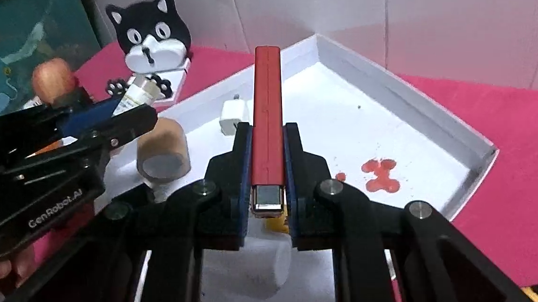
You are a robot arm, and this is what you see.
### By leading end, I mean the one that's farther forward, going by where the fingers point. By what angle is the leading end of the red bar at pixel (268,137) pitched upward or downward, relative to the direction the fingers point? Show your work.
Ends: upper (268,46); lower (268,228)
Axis, lower to upper (right, down, forward): (0.00, -0.89, 0.46)
Fingers: (-0.01, -0.56, 0.83)
Result: Up by 28 deg.

